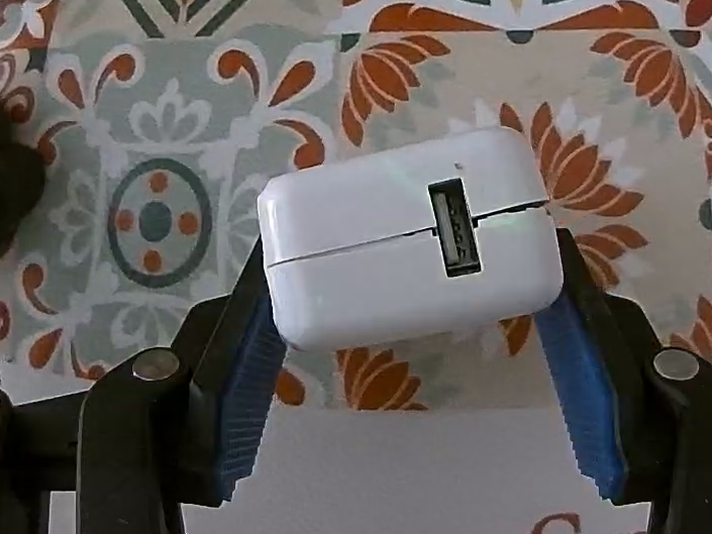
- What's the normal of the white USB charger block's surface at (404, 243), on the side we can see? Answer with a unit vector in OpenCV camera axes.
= (-0.15, -0.11, -0.98)
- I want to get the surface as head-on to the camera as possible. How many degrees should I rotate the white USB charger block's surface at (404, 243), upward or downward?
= turn it downward by 8 deg
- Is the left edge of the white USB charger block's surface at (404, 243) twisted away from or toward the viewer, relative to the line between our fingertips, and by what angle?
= away from the viewer by 4 deg
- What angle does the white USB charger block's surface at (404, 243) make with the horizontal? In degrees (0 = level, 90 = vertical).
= 2 deg
